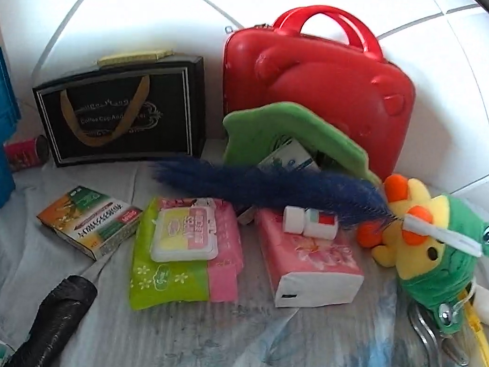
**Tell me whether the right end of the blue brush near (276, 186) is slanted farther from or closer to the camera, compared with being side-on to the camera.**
Closer to the camera

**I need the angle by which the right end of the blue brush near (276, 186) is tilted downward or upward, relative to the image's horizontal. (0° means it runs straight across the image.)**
8 deg downward

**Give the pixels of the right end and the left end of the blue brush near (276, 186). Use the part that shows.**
(394, 211) and (154, 179)

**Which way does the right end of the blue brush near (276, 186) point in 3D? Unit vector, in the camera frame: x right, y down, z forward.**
x=0.85, y=0.07, z=-0.53

